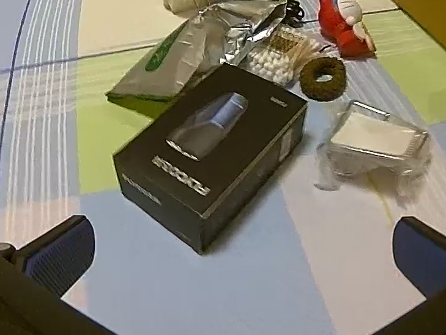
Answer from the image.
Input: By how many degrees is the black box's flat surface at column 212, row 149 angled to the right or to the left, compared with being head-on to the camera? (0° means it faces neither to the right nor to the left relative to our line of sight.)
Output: 2° left
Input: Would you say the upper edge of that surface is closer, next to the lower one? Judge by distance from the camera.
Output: no
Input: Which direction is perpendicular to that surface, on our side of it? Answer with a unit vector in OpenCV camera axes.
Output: (-0.01, -0.61, -0.79)
